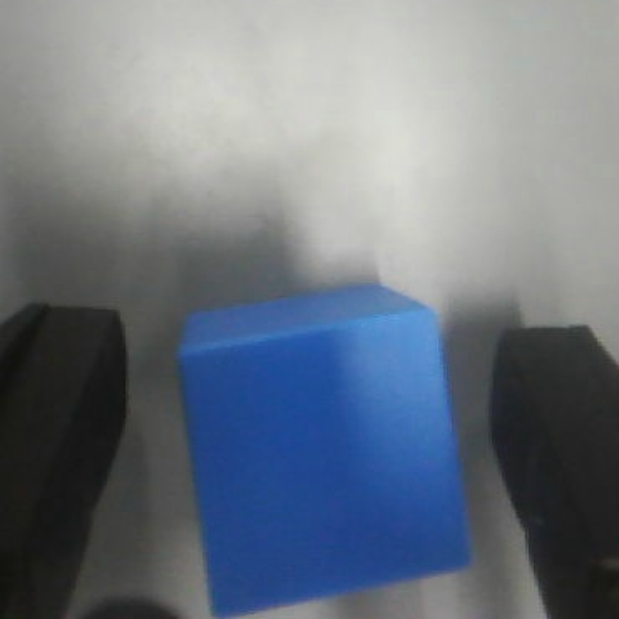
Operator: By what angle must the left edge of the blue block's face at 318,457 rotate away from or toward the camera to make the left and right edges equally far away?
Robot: turn it 9° away from the camera
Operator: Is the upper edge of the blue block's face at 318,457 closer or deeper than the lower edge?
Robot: closer
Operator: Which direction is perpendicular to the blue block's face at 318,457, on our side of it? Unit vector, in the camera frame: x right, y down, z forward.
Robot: (0.14, 0.09, -0.99)
